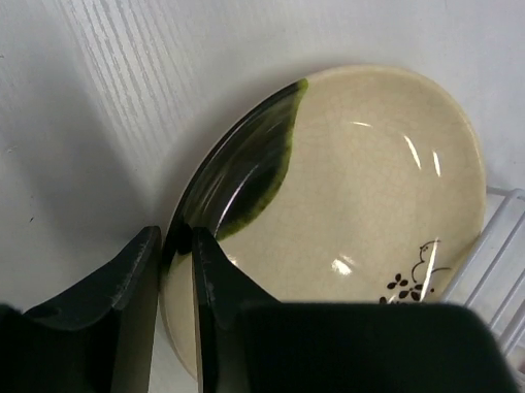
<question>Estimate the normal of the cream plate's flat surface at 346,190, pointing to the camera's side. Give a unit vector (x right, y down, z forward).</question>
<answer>(0.45, 0.31, -0.84)</answer>
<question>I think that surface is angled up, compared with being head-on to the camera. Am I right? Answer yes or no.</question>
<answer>no</answer>
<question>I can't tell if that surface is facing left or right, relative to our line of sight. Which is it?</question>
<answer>right</answer>
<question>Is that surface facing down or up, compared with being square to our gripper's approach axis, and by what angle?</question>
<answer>33 deg up</answer>
